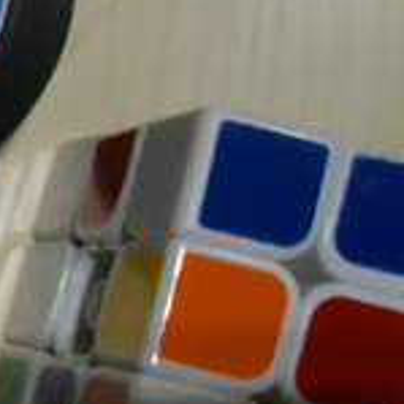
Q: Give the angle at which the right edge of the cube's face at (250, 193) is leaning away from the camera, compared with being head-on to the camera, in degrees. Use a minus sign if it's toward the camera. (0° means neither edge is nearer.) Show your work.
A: Normal (right, down, forward): x=0.46, y=-0.03, z=-0.89
Result: 29
